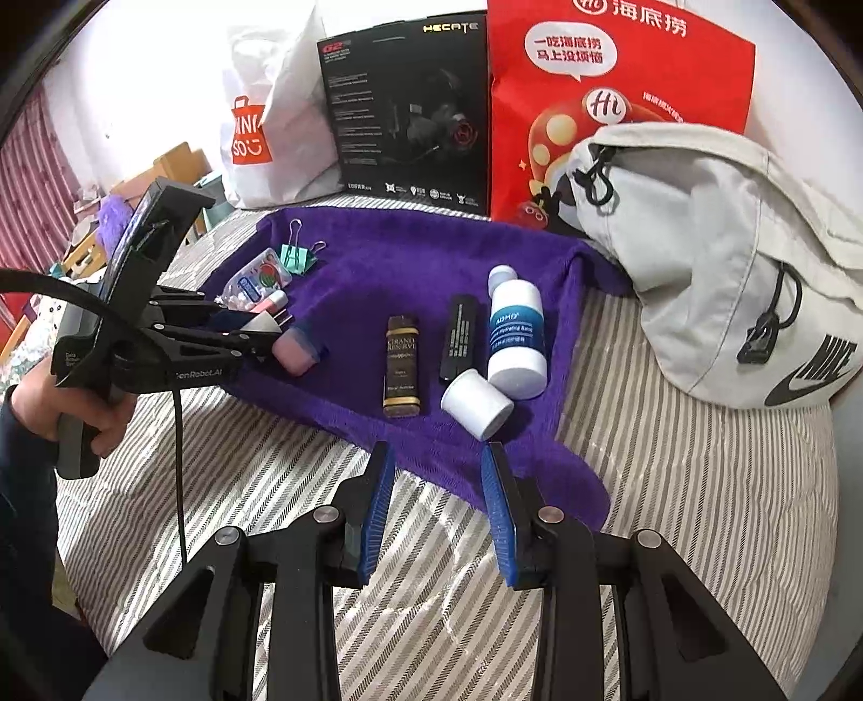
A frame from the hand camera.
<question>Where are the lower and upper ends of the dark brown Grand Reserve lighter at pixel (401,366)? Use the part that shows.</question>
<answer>(400,417) and (401,315)</answer>
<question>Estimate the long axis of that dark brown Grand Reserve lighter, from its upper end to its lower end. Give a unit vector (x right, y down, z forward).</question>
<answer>(0.04, 0.79, -0.62)</answer>
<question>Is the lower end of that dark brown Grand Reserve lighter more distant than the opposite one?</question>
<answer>No.</answer>
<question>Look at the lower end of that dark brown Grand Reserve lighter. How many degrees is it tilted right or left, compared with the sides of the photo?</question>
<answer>Left by 1 deg.</answer>
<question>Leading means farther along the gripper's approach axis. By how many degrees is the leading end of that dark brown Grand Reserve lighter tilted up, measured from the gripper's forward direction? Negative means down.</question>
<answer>40</answer>
